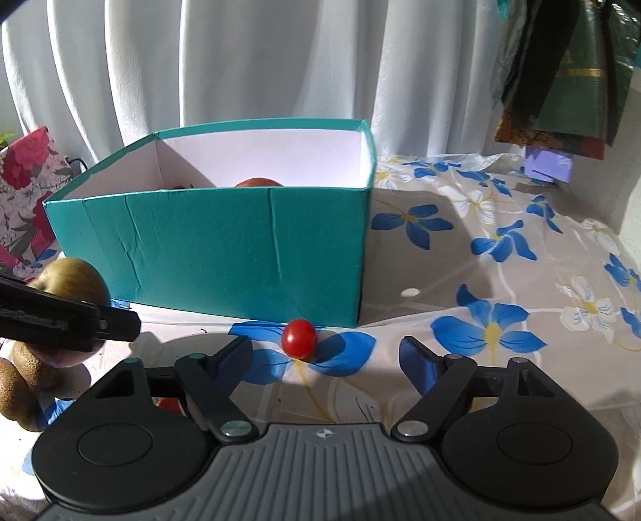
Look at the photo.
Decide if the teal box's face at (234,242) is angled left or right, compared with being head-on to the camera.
left
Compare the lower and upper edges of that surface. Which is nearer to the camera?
upper
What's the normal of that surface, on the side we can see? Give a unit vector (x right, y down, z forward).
x=-0.10, y=0.61, z=-0.79
